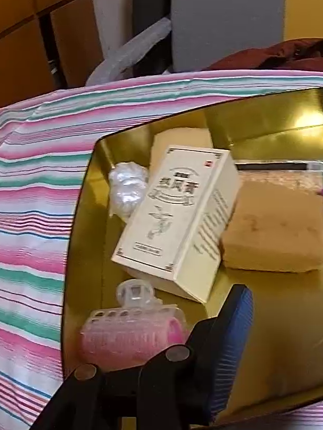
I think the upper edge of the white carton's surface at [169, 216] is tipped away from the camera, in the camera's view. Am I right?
Yes

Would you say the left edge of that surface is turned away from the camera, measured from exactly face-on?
Yes

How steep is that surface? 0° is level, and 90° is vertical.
13 degrees

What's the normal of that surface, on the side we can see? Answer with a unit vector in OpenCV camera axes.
[-0.41, -0.49, -0.77]

